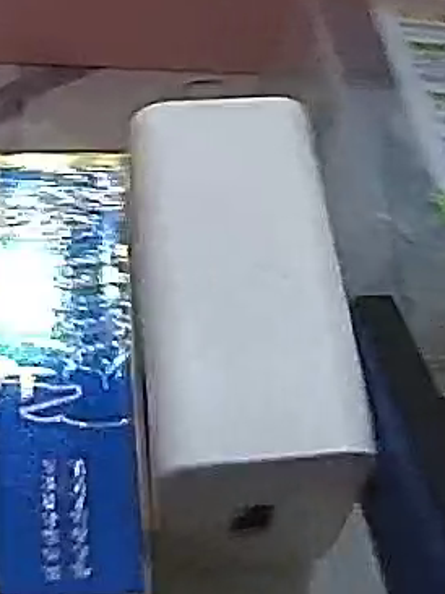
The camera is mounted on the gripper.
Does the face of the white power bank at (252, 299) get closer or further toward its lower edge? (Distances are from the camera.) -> Closer.
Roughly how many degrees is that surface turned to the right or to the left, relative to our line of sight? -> To the right by 3 degrees.
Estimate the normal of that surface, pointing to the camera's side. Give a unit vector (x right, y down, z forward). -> x=0.02, y=-0.53, z=-0.85
